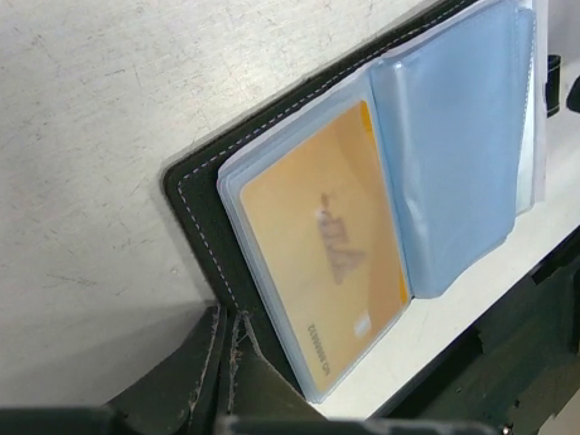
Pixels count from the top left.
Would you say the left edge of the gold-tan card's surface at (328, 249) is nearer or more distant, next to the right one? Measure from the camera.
nearer
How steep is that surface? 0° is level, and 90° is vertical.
3°
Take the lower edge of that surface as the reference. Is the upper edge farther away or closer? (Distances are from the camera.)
closer
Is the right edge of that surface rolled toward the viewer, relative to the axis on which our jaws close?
no
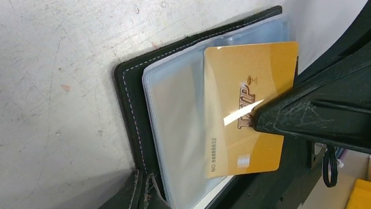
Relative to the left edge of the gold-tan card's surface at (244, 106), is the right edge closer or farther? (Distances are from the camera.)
farther
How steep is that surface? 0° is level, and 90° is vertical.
35°
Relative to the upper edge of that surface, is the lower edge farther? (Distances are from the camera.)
yes
